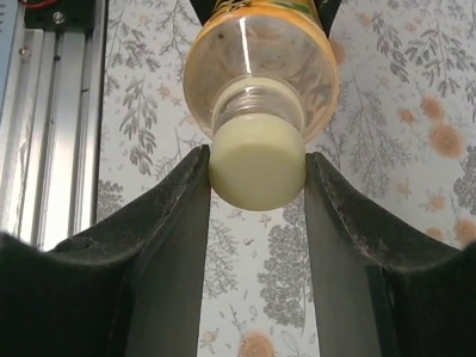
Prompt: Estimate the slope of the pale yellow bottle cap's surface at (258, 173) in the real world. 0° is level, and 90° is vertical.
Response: 55 degrees

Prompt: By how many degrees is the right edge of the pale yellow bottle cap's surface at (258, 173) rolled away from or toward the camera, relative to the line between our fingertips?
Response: 2 degrees away

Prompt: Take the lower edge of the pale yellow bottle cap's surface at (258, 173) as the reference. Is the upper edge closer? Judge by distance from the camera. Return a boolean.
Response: true

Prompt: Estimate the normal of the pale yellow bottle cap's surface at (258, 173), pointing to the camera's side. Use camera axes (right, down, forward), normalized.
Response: [-0.01, 0.57, -0.82]

